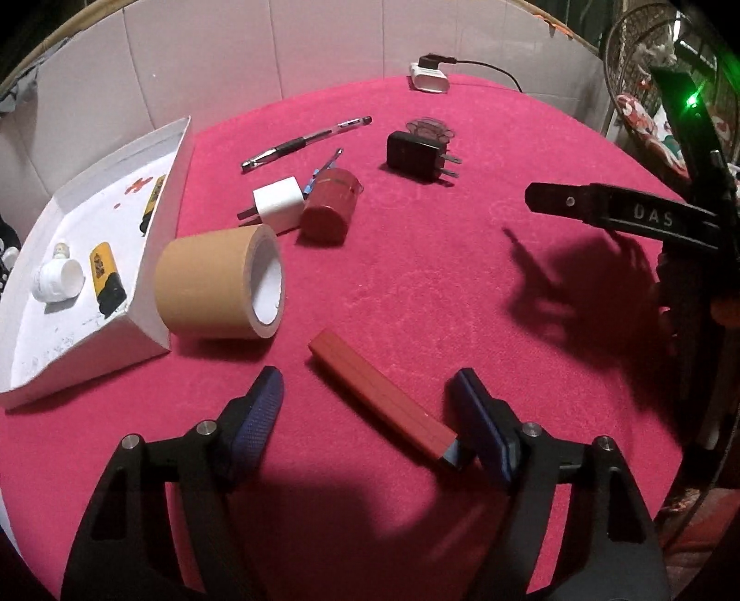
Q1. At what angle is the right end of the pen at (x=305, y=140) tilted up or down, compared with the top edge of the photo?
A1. Up by 21°

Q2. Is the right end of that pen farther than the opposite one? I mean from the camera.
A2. Yes

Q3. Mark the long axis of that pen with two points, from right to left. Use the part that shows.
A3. (x=371, y=118) and (x=240, y=169)

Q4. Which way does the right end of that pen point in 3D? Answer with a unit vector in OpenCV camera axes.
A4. (0.76, -0.55, 0.35)

